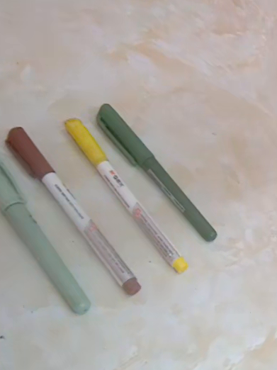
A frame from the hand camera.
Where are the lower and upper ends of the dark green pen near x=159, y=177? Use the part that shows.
x=214, y=238 and x=97, y=108

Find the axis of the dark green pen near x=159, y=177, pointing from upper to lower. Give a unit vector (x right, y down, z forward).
x=0.60, y=0.69, z=-0.41

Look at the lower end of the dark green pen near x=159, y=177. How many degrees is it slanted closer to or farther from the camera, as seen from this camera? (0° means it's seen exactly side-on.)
Closer by 24°

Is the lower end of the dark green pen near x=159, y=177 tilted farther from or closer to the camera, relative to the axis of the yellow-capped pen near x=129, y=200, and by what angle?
Farther by 3°

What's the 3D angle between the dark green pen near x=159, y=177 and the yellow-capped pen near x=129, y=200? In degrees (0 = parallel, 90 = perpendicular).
6°

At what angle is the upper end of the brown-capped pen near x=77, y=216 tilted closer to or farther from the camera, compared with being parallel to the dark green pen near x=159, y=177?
Farther by 2°

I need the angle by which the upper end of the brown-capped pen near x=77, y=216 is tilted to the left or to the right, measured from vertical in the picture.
Left by 38°

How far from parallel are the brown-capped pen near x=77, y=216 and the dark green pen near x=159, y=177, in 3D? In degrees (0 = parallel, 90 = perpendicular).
4°

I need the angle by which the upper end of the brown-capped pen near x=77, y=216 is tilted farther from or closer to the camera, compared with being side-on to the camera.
Farther by 29°

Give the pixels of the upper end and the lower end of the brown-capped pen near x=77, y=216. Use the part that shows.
x=10, y=130 and x=137, y=291

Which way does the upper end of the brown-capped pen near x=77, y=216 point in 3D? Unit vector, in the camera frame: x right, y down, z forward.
x=-0.55, y=-0.70, z=0.45

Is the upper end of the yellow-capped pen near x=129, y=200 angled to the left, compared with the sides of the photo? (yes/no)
Yes

